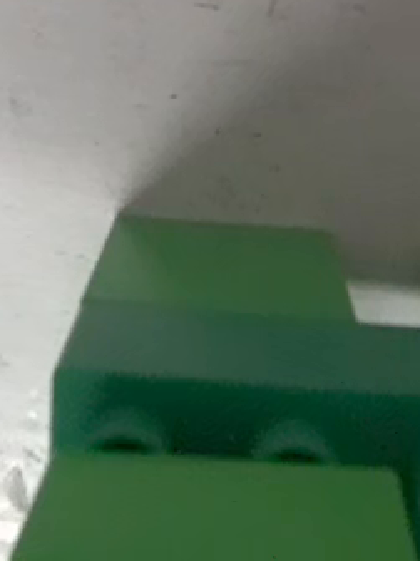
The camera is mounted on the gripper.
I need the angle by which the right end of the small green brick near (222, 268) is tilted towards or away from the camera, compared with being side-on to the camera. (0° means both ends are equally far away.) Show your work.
Ends: right (356, 284); left (90, 252)
Axis, left to right (right, down, forward): x=0.99, y=0.11, z=-0.12
Result: 6° towards.
